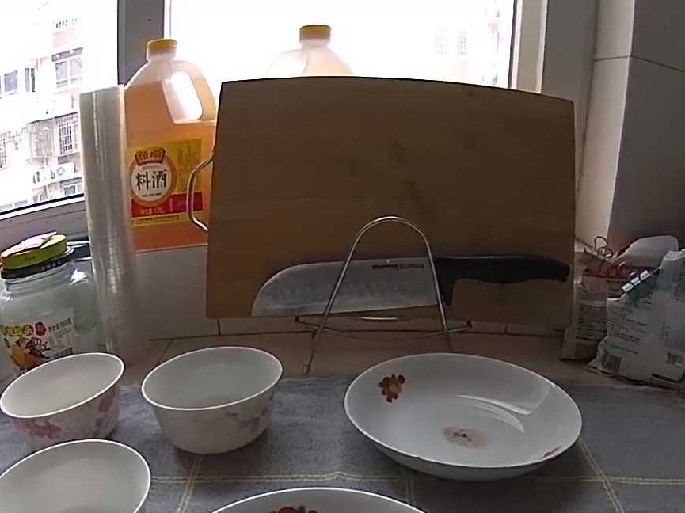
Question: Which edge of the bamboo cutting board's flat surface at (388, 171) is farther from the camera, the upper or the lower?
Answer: the upper edge

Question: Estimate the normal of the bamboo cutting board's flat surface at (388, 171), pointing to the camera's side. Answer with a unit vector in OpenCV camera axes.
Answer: (-0.01, -0.16, -0.99)

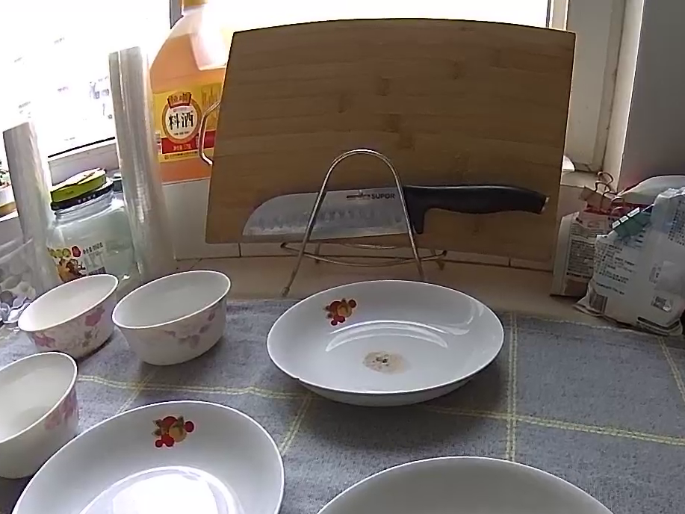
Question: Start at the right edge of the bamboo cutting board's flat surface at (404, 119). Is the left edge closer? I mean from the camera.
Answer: nope

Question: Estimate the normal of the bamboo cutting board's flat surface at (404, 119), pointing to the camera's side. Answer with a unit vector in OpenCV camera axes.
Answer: (-0.27, -0.03, -0.96)

